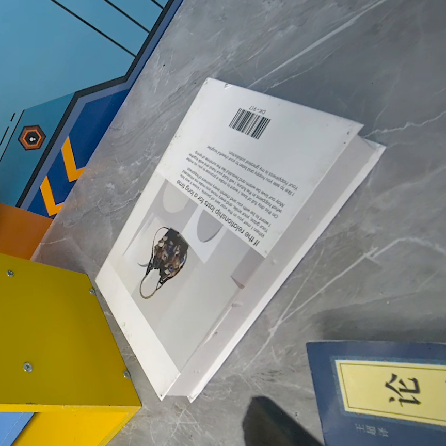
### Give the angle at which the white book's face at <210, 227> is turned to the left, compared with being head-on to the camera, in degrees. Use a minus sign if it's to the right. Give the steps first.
Normal (right, down, forward): (-0.58, -0.25, -0.78)
Result: 38

